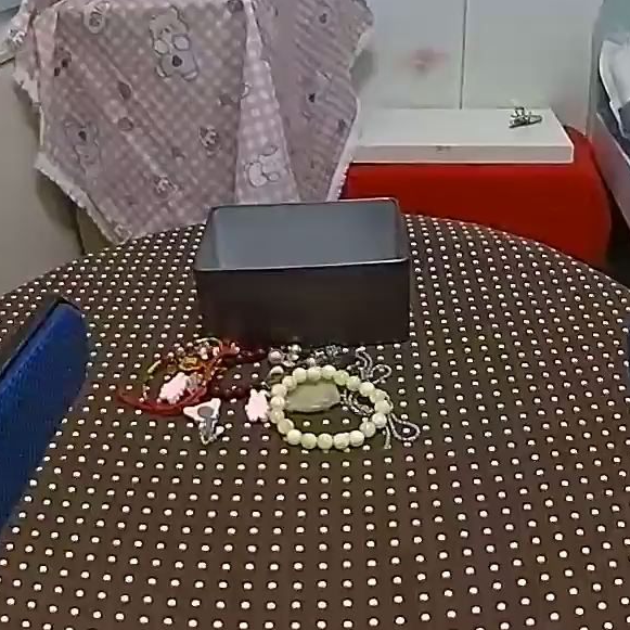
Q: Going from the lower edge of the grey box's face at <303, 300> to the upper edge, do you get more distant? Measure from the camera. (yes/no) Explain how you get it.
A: Normal (right, down, forward): (0.02, 0.58, -0.82)
Result: No.
